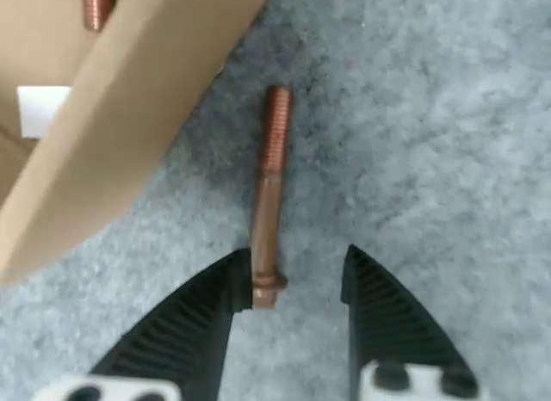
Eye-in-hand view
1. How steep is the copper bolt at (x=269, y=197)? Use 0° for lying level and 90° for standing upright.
4°
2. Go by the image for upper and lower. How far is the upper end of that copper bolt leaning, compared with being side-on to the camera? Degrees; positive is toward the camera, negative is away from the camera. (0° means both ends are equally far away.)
9
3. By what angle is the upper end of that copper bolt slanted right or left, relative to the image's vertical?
5° right
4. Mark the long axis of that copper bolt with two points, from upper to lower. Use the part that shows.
(x=278, y=86) and (x=259, y=308)
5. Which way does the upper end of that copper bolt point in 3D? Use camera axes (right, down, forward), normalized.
(0.09, -0.98, -0.16)
